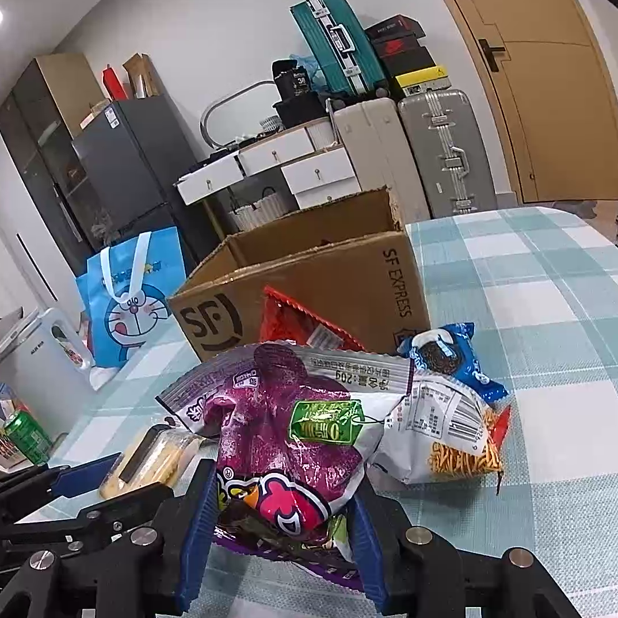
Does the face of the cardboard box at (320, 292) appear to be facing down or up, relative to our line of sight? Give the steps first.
Normal (right, down, forward): [-0.20, 0.50, -0.84]
Result: down
